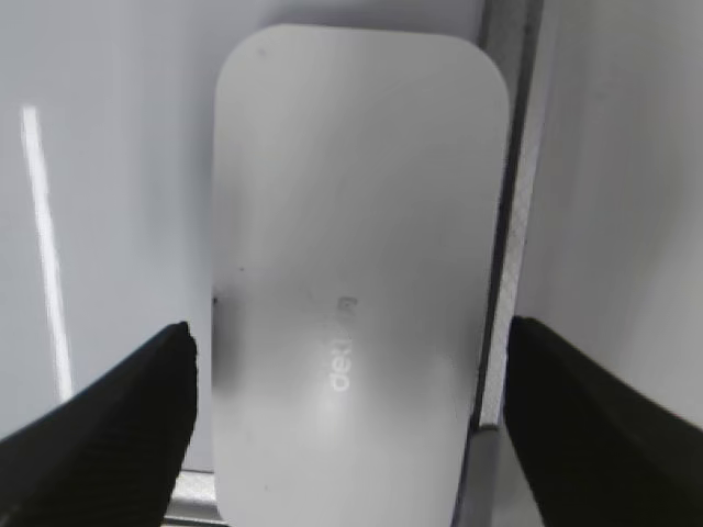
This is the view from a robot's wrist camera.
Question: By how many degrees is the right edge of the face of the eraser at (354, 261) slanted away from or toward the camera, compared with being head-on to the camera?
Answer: Toward by 3°.

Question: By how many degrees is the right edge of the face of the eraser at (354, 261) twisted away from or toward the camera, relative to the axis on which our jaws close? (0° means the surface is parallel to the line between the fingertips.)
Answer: Toward by 4°.

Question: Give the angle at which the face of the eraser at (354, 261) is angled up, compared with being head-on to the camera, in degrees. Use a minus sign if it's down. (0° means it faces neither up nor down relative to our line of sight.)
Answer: -15

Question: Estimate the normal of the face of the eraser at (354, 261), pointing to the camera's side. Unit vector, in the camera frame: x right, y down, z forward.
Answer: x=-0.05, y=0.26, z=-0.97

